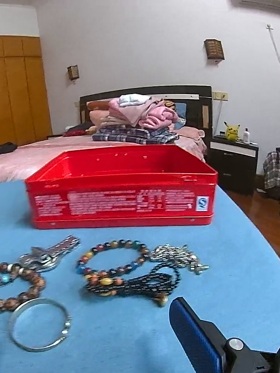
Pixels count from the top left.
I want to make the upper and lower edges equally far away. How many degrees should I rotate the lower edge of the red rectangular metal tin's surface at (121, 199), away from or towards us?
turn it towards us by 21 degrees
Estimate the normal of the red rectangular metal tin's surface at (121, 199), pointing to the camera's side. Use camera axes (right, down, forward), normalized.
(0.07, 0.31, -0.95)
